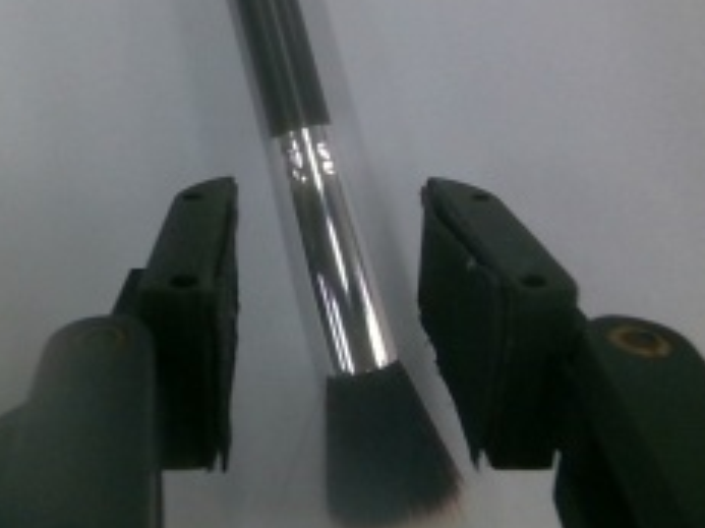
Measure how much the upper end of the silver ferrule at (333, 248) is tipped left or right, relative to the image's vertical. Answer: 16° left
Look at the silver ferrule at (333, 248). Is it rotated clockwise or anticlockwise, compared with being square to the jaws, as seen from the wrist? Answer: anticlockwise
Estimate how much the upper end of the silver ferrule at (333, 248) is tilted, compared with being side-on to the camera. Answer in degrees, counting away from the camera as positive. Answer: -3
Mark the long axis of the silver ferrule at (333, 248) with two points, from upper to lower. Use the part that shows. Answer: (298, 129) and (368, 371)
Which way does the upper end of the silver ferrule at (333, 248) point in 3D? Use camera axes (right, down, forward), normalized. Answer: [-0.27, -0.96, -0.08]
